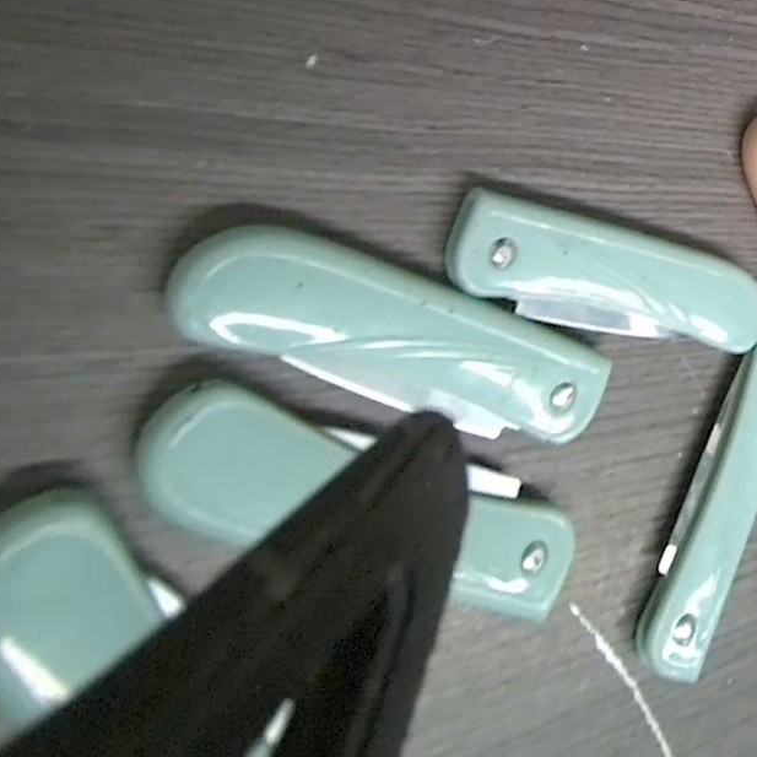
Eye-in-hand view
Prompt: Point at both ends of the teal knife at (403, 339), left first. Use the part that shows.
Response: (181, 258) and (596, 410)

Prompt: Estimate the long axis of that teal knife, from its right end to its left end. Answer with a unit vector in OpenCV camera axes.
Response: x=-0.87, y=-0.36, z=-0.35

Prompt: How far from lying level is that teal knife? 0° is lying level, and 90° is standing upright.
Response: 1 degree

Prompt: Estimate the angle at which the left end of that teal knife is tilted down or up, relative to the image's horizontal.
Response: 20 degrees up

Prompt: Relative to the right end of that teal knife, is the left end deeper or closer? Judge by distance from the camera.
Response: closer

